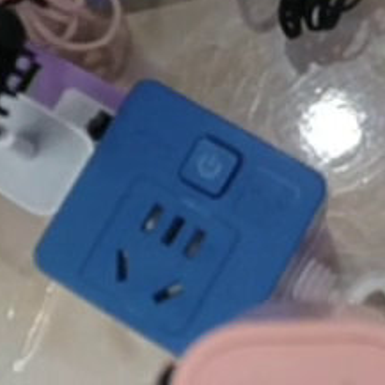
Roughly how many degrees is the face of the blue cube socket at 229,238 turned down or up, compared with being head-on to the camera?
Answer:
4° up
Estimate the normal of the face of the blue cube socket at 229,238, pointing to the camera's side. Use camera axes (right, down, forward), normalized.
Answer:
(-0.14, -0.12, -0.98)
